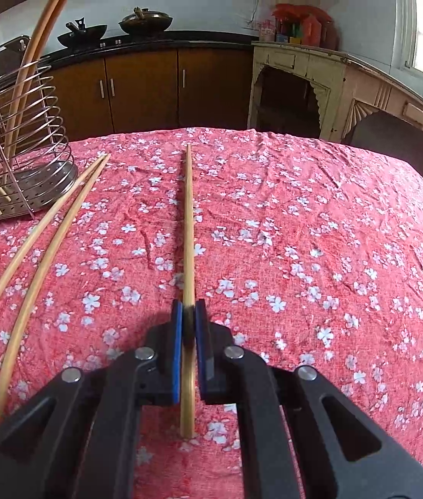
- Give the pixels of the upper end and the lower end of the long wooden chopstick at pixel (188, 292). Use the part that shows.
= (188, 144) and (188, 438)
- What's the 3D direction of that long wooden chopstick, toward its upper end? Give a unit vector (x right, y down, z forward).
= [-0.06, -0.76, 0.65]
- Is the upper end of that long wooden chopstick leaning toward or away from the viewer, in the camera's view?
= away from the viewer
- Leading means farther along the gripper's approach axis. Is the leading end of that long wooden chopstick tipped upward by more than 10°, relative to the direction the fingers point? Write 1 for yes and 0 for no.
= 1
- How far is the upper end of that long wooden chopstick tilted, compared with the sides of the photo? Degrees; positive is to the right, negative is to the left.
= 0
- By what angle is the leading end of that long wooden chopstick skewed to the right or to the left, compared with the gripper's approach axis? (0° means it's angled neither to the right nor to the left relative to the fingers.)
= 0°
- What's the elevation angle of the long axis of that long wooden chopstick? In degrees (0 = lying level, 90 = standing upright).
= 0°
